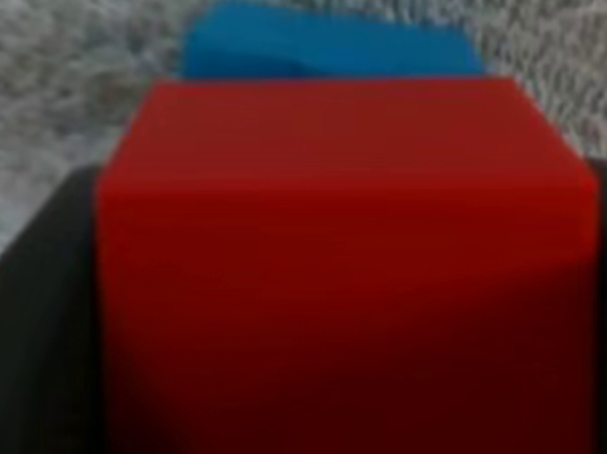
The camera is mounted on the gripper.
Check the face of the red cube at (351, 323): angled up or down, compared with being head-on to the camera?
Down.
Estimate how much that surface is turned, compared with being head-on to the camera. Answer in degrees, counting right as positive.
4
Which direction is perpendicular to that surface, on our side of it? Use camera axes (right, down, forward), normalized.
x=0.02, y=0.27, z=-0.96
